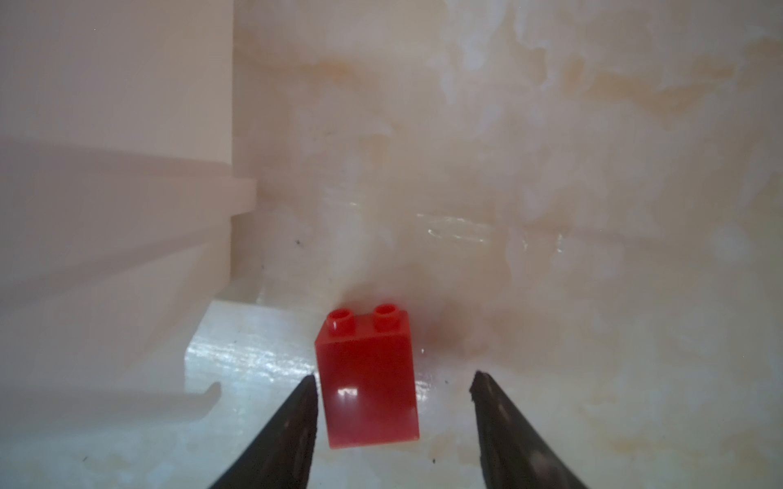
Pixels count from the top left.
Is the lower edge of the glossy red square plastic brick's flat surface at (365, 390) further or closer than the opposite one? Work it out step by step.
Normal (right, down, forward): x=0.02, y=0.20, z=-0.98
Result: Further
